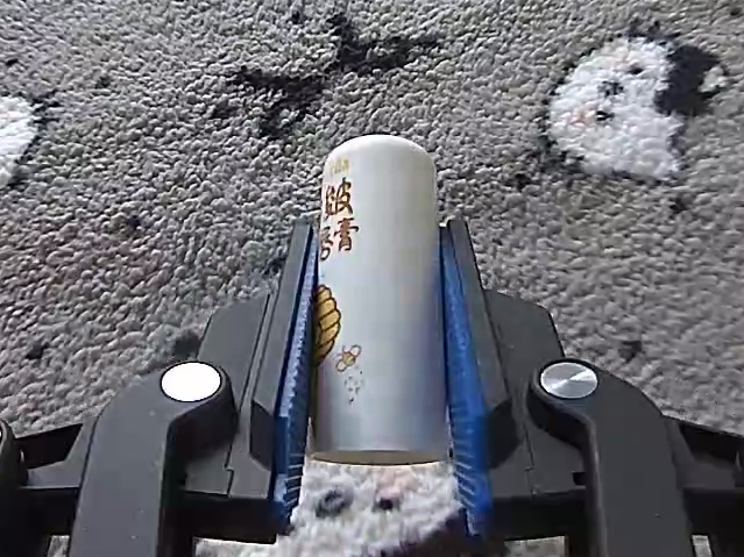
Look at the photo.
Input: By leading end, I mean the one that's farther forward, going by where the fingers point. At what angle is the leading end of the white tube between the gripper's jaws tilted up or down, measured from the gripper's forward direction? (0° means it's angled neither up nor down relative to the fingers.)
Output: 30 deg up.
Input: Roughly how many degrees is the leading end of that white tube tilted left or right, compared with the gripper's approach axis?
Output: 0 deg.
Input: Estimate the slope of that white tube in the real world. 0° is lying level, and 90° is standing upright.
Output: 2 deg.
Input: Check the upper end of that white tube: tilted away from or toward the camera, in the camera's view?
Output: Away from the camera.
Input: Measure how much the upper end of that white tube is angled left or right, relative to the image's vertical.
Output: 0 deg.
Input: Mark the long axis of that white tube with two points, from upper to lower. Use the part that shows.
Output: (380, 135) and (378, 463)
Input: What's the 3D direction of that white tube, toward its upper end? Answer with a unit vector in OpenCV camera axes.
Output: [0.01, -0.89, 0.47]
